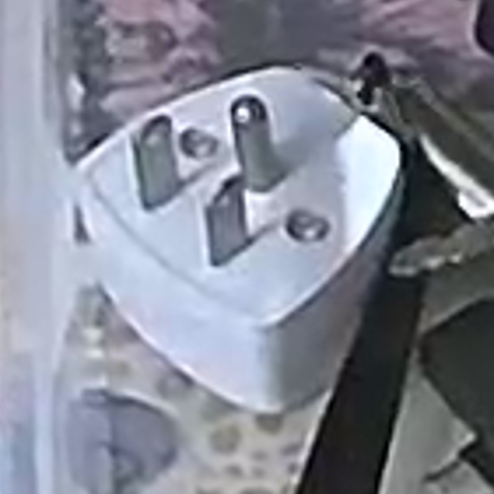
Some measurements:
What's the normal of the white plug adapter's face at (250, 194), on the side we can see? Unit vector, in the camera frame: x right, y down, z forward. x=0.01, y=-0.47, z=-0.88
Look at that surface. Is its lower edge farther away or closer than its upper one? Closer.
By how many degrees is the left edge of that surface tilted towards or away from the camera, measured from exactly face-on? Towards by 1°.
